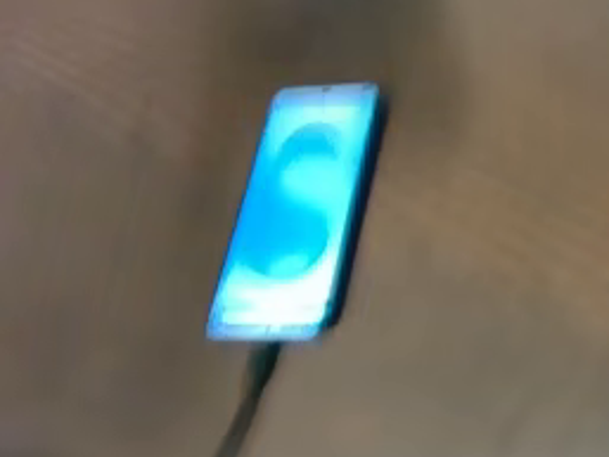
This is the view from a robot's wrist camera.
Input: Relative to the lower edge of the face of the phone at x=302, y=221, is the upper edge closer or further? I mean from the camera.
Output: further
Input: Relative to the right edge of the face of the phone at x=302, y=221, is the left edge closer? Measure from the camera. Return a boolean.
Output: false
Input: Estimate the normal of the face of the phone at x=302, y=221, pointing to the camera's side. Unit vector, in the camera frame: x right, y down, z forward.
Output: [-0.58, -0.40, -0.71]
